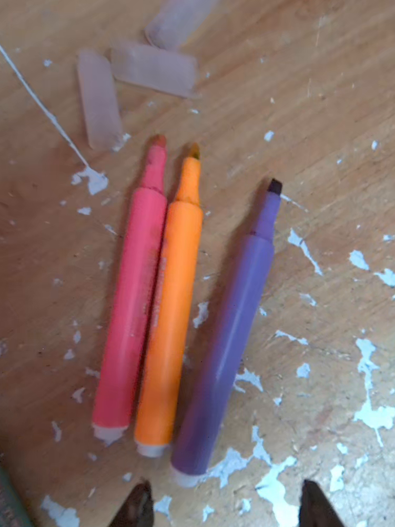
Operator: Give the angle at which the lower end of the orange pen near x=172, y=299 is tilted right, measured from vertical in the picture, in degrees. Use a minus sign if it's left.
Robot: -8
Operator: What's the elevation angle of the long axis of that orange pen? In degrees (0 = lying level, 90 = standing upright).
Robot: 0°
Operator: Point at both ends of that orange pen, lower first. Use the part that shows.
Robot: x=151, y=457 and x=194, y=144
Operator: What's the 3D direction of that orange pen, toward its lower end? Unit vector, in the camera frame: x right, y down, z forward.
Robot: (-0.14, 0.98, -0.15)
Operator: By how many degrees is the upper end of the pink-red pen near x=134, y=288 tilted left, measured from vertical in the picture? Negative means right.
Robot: -10
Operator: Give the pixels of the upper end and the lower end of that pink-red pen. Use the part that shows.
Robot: x=160, y=135 and x=108, y=442
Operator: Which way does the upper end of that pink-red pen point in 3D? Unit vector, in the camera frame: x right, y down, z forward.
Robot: (0.17, -0.97, 0.15)
